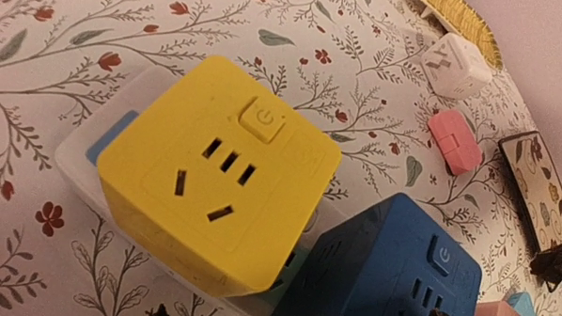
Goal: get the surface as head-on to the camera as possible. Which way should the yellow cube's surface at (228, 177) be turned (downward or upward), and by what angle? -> Turn it 21 deg down.
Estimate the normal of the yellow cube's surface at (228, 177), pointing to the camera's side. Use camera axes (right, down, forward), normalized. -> x=0.39, y=-0.40, z=-0.83
